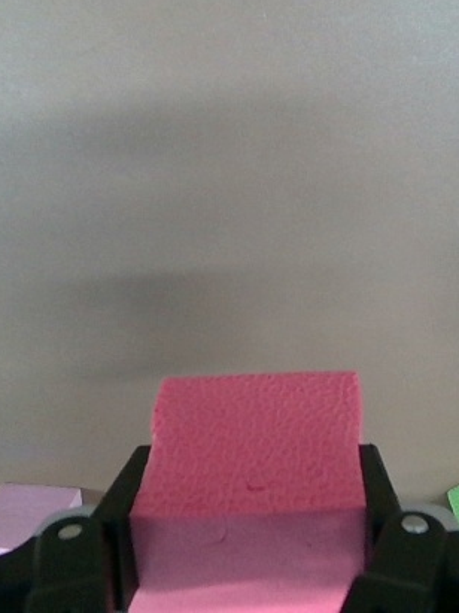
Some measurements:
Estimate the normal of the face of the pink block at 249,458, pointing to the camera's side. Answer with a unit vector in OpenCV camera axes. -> x=-0.05, y=-0.92, z=-0.39
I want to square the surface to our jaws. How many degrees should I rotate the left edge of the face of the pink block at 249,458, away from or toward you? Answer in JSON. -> {"turn": "none", "degrees": 0}
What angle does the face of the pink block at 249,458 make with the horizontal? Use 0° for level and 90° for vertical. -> 90°
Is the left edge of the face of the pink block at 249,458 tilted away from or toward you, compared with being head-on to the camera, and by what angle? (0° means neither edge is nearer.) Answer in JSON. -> {"direction": "away", "degrees": 4}
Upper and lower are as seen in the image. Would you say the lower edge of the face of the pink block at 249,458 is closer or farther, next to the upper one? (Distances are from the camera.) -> Closer
